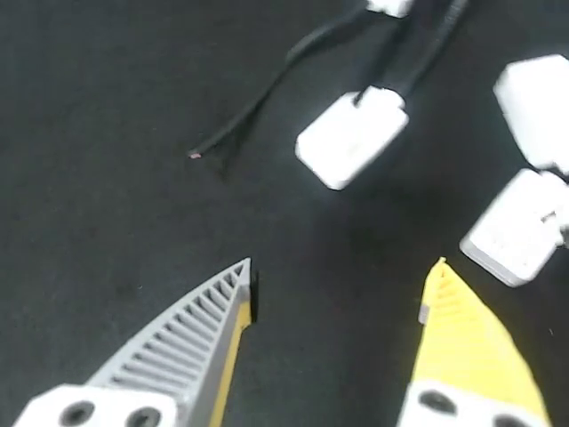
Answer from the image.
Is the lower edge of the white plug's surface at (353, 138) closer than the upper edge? yes
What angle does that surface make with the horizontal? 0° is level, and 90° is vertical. 4°
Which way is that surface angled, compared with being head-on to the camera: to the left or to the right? right
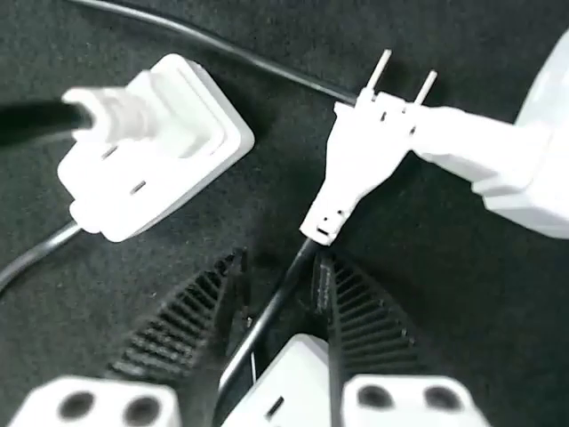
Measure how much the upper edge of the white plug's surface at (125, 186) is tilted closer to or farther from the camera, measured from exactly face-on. closer by 12°
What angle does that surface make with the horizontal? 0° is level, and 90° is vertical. 5°
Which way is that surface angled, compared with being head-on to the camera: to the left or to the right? left
